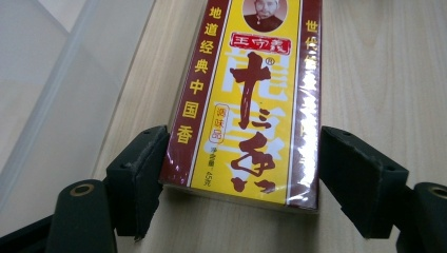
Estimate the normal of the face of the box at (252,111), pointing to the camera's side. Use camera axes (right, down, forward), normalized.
(-0.03, -0.34, -0.94)
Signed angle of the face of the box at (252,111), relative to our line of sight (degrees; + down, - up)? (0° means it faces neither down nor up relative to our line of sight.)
-24
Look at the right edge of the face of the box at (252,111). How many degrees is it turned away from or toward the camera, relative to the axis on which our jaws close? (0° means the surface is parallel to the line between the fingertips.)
1° toward the camera
